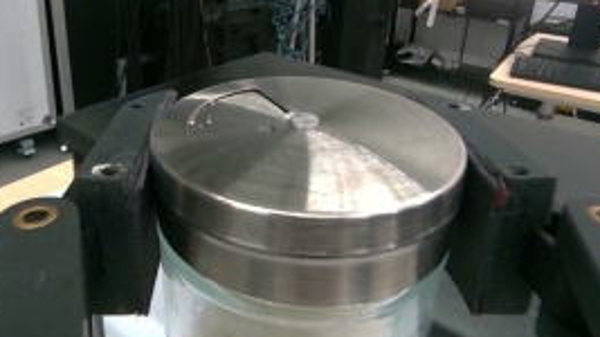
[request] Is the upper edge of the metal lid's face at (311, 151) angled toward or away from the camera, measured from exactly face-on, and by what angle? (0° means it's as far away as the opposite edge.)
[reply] Away by 58°
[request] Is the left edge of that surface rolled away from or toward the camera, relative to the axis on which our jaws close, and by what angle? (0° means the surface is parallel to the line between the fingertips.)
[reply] Toward by 1°
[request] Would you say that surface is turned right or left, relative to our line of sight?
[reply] Right
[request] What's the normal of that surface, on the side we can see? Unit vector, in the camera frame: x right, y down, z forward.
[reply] x=0.07, y=-0.83, z=-0.56
